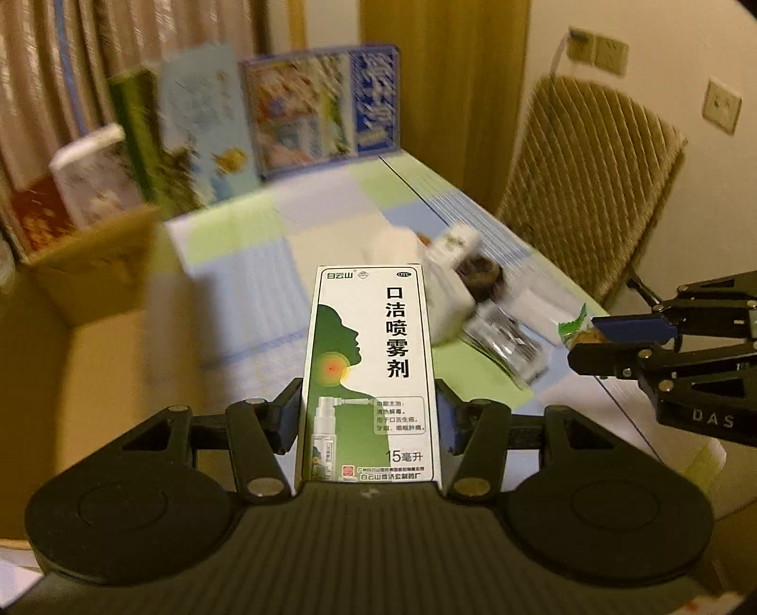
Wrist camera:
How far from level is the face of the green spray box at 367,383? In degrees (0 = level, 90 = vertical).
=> 6°.
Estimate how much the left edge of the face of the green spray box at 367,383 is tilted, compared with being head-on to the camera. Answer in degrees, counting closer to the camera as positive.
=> -2
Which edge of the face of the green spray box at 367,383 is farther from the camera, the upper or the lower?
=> The upper edge.
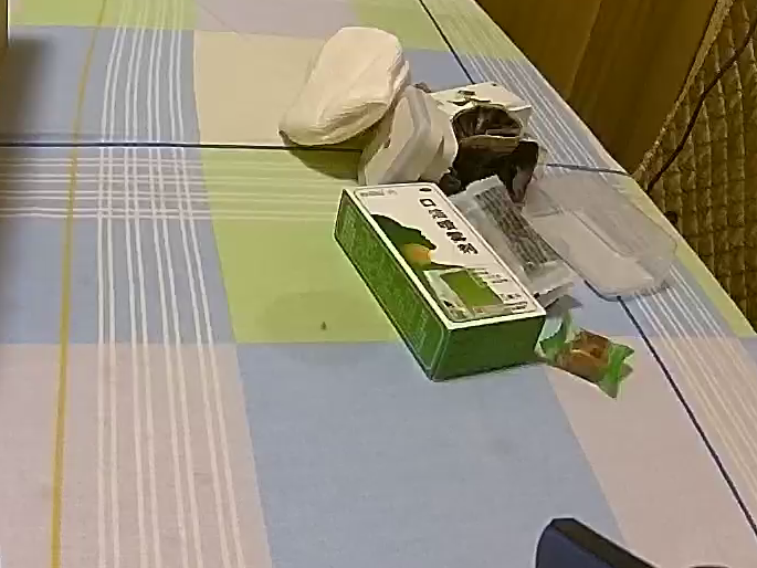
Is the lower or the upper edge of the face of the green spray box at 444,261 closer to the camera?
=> The lower edge.
